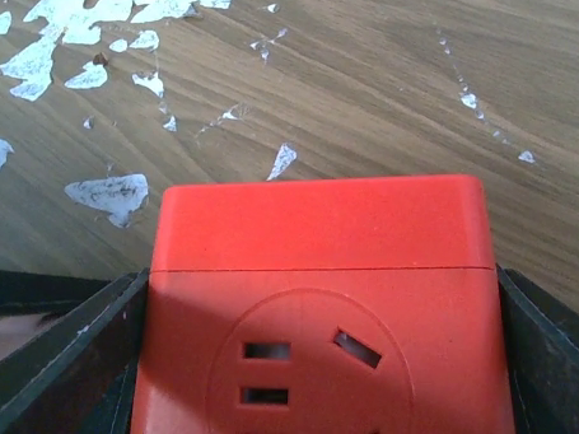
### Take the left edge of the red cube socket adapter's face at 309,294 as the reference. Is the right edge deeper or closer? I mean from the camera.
Closer

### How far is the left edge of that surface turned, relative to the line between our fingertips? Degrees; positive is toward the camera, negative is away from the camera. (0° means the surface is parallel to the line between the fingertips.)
-8

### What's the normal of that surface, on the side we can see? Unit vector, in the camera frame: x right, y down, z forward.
[-0.19, -0.25, -0.95]

